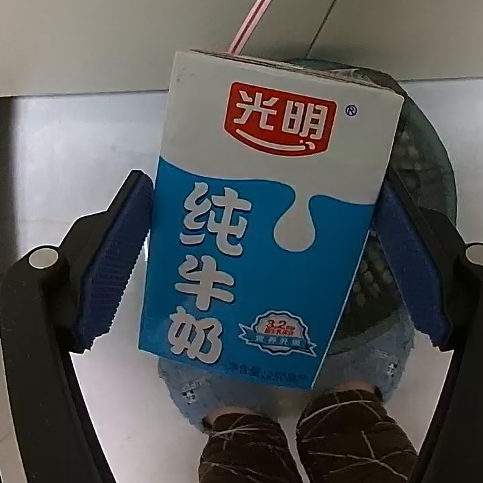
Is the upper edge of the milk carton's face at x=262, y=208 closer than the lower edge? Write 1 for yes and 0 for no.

1

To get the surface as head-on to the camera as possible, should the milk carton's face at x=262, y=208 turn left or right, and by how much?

turn it right by 4°

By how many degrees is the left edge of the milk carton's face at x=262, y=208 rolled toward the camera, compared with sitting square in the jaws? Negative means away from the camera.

-5

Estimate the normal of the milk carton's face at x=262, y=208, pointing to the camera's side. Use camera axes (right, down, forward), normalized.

x=-0.12, y=0.32, z=-0.94

